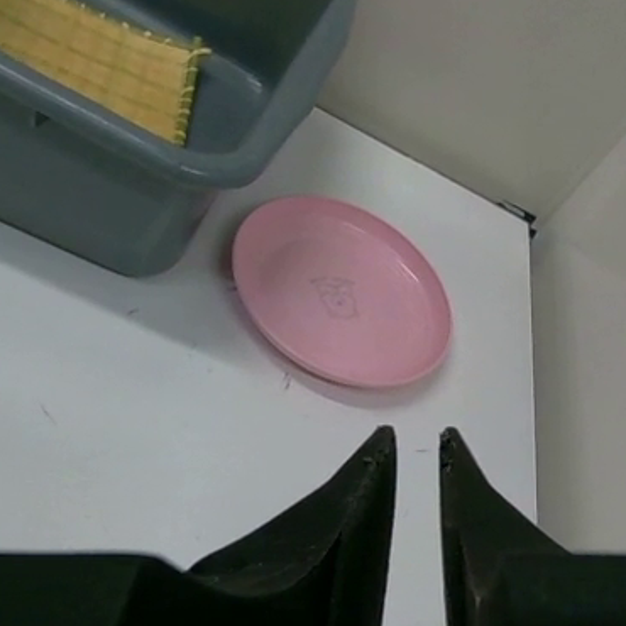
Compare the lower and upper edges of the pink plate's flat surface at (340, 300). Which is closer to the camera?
lower

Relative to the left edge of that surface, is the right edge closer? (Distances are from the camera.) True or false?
false

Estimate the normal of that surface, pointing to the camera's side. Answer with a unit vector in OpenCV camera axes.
(0.37, -0.58, -0.72)

